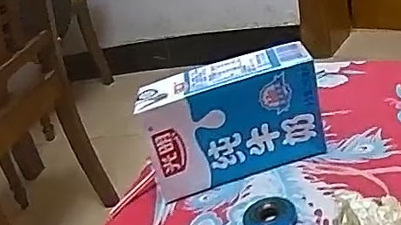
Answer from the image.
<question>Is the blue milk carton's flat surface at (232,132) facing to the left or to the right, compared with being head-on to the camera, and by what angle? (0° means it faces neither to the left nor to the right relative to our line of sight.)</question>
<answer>7° right.</answer>
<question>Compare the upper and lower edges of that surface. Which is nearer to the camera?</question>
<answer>Upper.</answer>
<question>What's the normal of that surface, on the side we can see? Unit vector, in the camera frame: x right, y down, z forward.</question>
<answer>x=0.06, y=0.41, z=-0.91</answer>
